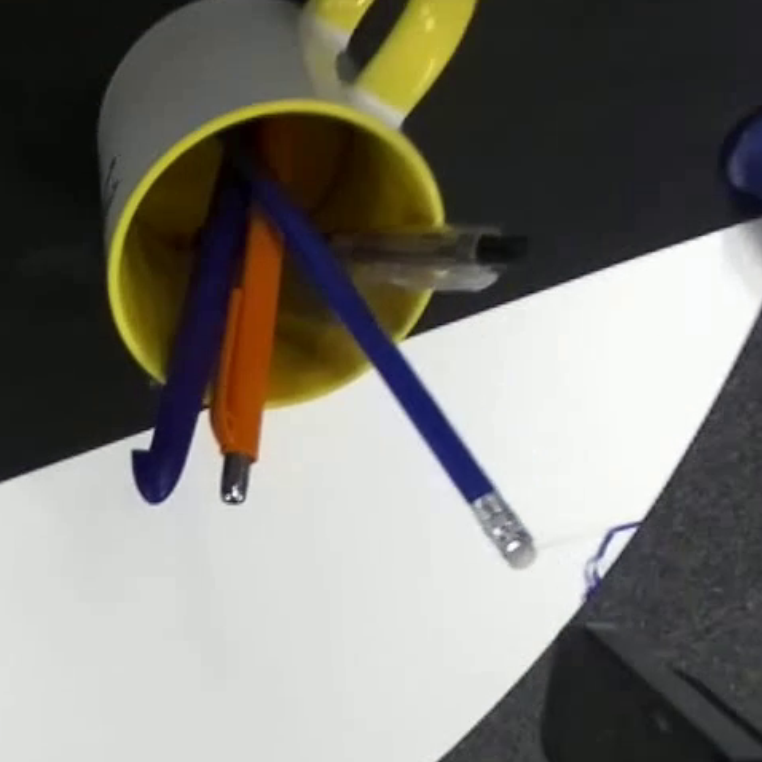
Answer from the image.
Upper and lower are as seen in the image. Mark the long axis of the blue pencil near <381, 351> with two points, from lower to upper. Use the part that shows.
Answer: <530, 563> and <233, 141>
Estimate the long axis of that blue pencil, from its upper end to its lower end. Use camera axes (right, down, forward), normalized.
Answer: (0.53, 0.77, -0.36)
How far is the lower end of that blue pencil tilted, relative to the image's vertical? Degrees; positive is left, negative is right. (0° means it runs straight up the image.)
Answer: -35
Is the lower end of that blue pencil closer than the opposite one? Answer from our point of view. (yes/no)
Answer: Yes.
